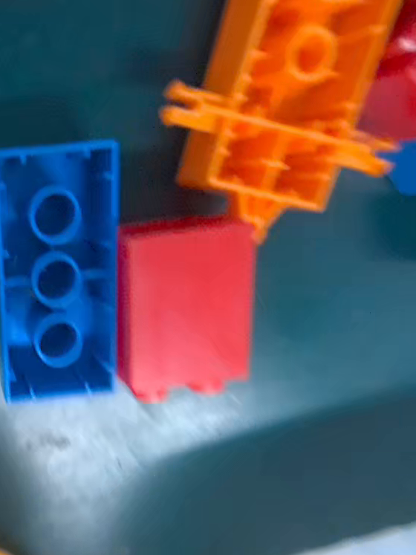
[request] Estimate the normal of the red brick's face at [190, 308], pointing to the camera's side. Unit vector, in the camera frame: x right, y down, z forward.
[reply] [0.46, 0.15, -0.88]
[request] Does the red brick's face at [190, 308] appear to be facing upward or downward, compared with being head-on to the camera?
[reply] down
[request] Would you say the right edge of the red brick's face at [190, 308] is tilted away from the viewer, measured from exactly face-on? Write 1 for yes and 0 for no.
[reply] 1
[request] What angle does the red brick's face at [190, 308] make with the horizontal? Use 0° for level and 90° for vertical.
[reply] 3 degrees
